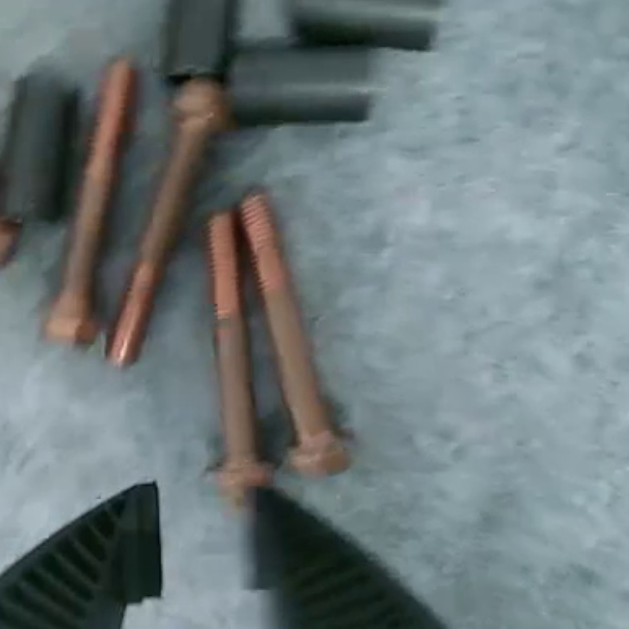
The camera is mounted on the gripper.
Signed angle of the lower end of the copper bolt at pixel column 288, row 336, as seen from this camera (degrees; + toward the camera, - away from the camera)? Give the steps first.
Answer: Ends: lower column 324, row 476; upper column 252, row 194
Axis, upper to lower (right, down, forward): (0.25, 0.96, -0.10)
Result: 5
